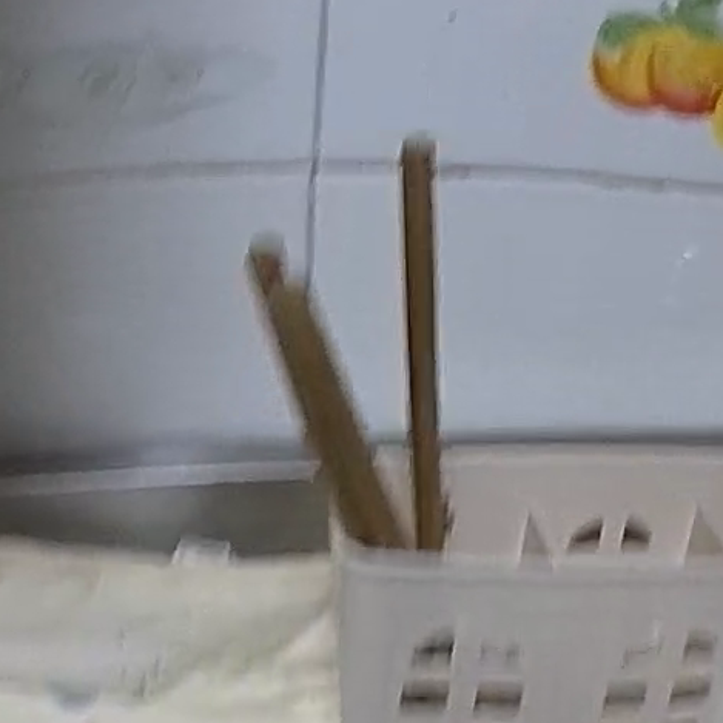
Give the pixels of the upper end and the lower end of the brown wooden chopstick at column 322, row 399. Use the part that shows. column 263, row 242 and column 383, row 556
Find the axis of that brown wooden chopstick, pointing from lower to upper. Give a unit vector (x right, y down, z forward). [-0.24, -0.73, -0.65]
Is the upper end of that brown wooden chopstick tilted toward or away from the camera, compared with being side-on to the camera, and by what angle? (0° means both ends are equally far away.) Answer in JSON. {"direction": "toward", "degrees": 43}
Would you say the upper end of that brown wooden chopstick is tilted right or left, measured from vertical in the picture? Left
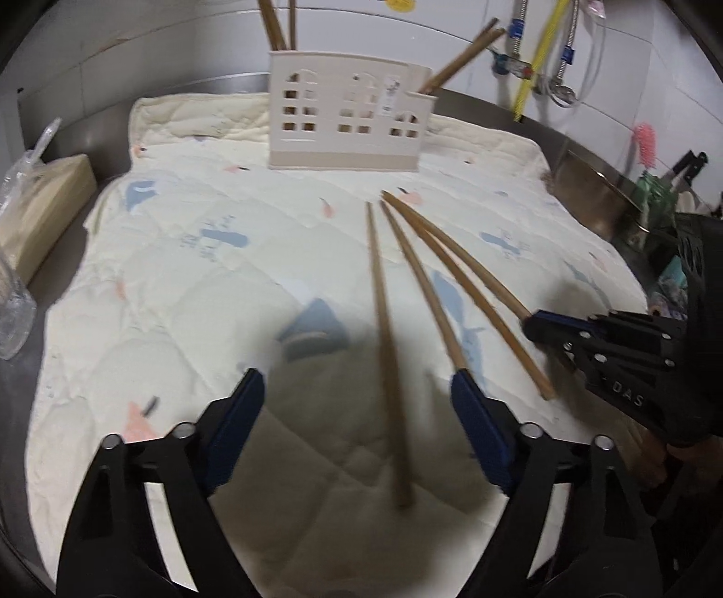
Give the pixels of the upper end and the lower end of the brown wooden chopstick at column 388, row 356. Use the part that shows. column 366, row 202 and column 405, row 507
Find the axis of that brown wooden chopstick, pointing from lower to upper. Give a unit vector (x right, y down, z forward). [-0.06, -0.75, 0.66]
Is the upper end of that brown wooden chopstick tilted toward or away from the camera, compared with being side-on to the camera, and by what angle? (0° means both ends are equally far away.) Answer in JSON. {"direction": "away", "degrees": 41}
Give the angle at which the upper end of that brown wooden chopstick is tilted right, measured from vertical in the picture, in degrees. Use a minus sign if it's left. -7
